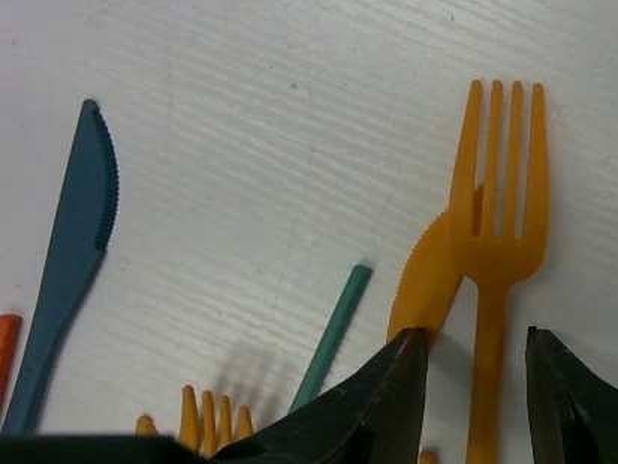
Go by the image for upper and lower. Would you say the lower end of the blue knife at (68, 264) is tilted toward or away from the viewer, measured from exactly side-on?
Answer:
Away.
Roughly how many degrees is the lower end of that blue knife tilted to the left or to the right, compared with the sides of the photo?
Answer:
Left by 16 degrees.
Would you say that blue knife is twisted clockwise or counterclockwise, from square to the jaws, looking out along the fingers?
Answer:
CW.
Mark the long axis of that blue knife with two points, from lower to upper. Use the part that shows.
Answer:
(21, 433) and (113, 107)
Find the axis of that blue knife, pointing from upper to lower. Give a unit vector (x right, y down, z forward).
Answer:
(-0.33, 0.91, 0.25)
